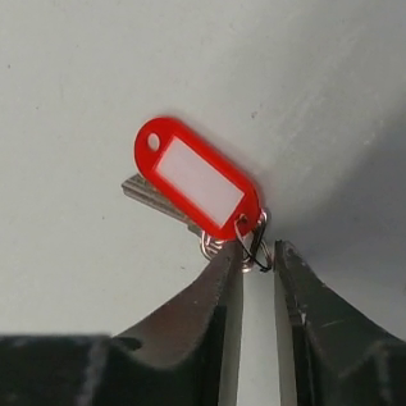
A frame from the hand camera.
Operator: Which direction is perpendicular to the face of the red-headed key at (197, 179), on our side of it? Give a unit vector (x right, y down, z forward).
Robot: (-0.50, 0.19, -0.84)
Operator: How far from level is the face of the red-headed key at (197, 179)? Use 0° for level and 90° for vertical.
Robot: 2°
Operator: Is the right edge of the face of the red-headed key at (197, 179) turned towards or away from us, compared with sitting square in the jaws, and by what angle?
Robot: 23° towards
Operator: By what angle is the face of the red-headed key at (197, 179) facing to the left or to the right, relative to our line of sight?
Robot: 31° left
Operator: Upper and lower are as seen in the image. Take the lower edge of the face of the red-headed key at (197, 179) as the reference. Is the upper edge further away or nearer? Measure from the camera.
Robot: Nearer
